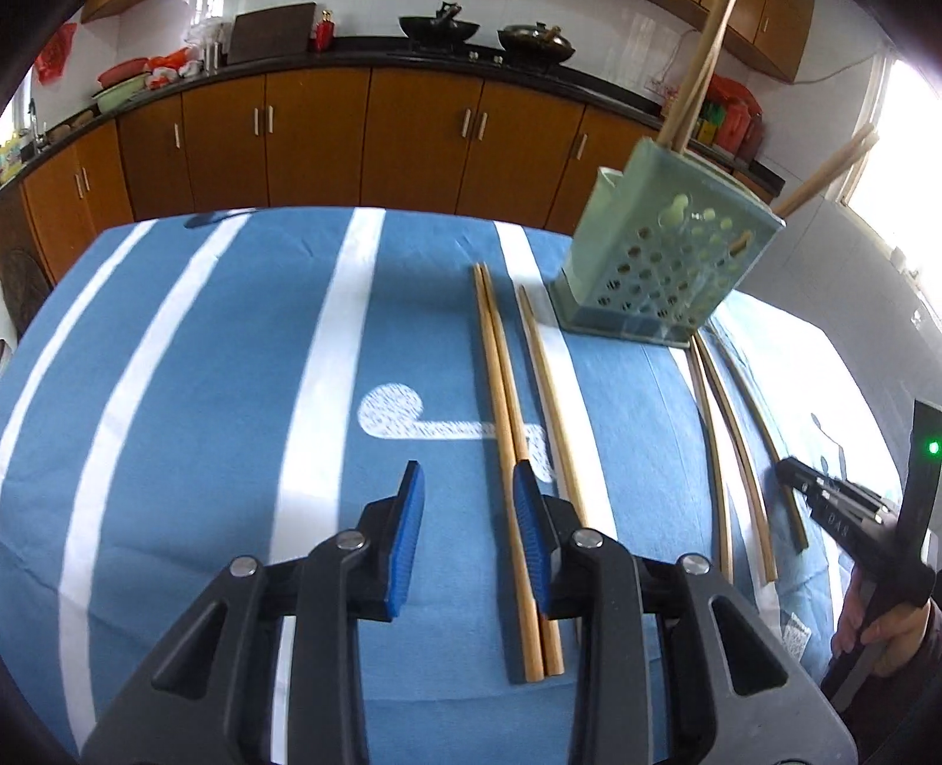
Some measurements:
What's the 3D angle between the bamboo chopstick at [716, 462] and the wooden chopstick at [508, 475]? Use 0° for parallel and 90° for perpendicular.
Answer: 19°.
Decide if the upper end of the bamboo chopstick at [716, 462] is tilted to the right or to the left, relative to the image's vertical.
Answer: Left.
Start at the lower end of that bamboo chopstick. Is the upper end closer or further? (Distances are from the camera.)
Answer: Further.
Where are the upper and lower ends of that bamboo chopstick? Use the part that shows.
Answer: [689, 343] and [724, 584]
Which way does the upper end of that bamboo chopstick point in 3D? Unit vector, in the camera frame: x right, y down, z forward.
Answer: [0.24, -0.72, 0.65]
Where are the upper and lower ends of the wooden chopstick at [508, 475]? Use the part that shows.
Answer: [477, 266] and [532, 682]
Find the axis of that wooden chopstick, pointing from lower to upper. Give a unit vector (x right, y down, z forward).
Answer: [-0.08, -0.80, 0.59]
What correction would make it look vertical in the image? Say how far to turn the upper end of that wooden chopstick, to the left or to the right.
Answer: Turn it 8° right.
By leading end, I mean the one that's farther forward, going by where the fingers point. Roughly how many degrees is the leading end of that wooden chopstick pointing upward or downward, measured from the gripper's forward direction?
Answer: 38° up.
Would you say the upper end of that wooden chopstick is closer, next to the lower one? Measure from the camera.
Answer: No.
